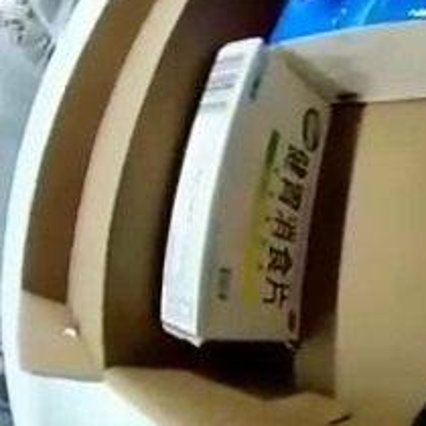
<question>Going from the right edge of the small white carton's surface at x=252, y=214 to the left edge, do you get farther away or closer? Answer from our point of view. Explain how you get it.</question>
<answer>Normal (right, down, forward): (0.62, 0.06, -0.78)
Result: Closer</answer>
